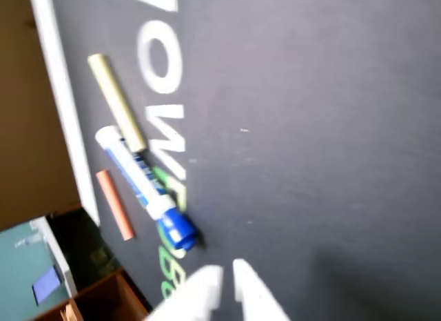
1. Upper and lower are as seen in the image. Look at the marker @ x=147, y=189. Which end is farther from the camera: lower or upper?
upper
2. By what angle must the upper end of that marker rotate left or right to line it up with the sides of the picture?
turn it 37 degrees right
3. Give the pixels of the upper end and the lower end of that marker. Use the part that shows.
x=101, y=128 and x=191, y=247
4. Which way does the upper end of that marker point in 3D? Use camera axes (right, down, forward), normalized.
x=-0.65, y=-0.65, z=0.40
